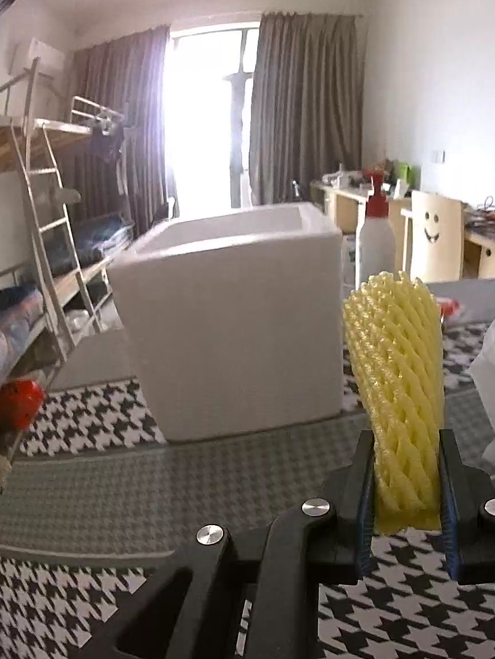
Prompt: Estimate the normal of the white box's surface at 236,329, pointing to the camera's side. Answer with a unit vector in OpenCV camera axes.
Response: (-0.01, 0.46, -0.89)

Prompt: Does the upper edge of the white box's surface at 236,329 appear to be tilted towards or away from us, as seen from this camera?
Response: Towards

